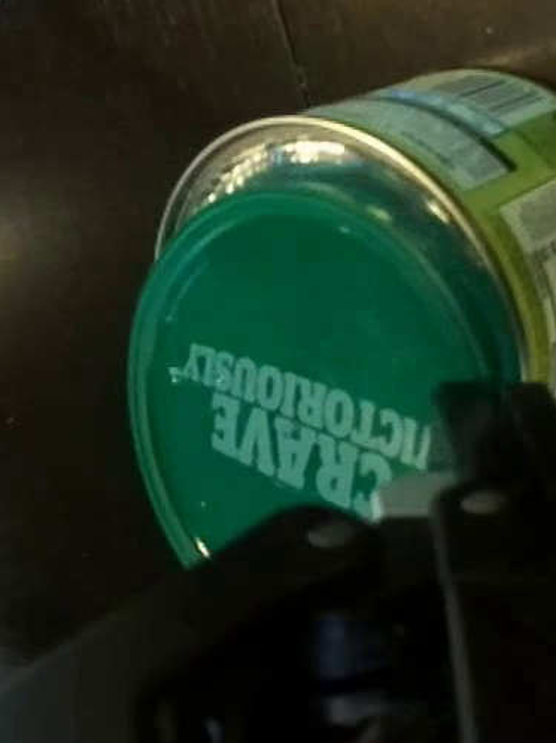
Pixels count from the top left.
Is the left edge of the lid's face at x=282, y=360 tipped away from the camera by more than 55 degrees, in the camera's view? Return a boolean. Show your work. Normal (right, down, forward): (-0.61, 0.21, -0.77)
Result: False
